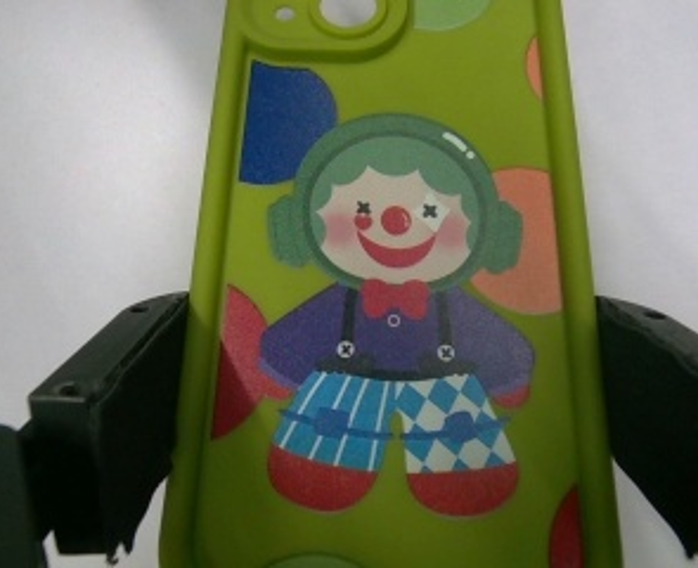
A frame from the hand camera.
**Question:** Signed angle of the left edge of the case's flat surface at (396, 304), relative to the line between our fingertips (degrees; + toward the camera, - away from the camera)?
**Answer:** -1

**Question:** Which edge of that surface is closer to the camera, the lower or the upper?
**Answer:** lower

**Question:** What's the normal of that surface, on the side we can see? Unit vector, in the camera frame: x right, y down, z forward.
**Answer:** x=0.02, y=-0.30, z=-0.95

